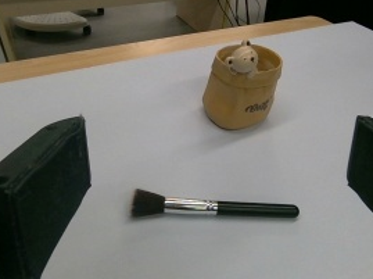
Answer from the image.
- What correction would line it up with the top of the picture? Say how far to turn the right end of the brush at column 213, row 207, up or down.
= Turn it up by 3 degrees
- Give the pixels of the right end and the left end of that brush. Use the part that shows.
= column 298, row 211 and column 132, row 203
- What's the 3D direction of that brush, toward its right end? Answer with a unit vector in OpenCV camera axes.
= (1.00, 0.06, 0.04)
